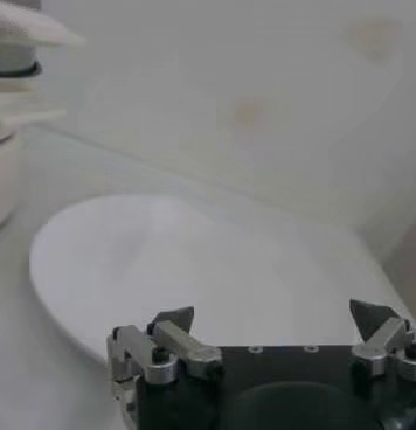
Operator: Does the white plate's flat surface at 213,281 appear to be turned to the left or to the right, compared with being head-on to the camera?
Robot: right
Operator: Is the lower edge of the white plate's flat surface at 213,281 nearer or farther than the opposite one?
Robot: nearer
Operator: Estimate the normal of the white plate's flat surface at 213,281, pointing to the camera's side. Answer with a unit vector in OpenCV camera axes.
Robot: [0.30, -0.87, -0.40]
